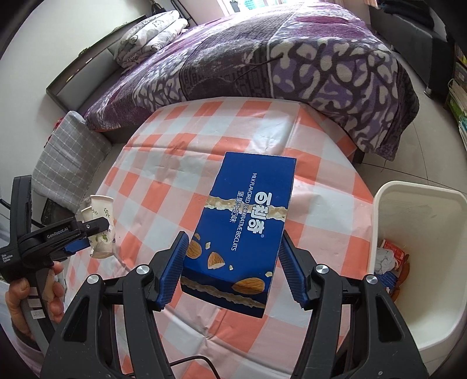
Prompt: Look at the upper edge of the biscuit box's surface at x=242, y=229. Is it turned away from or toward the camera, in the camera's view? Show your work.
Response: Normal (right, down, forward): [-0.23, -0.50, -0.83]
Result: away from the camera

